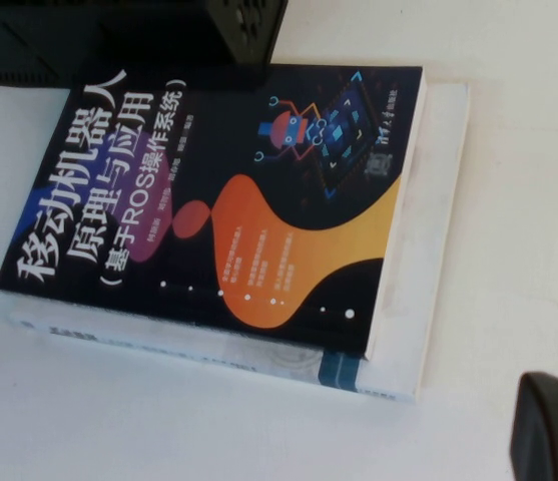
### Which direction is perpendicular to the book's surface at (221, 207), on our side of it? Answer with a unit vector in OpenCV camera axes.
(-0.29, -0.38, -0.88)

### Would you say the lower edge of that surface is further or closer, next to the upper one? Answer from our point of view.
closer

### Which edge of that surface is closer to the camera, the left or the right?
right

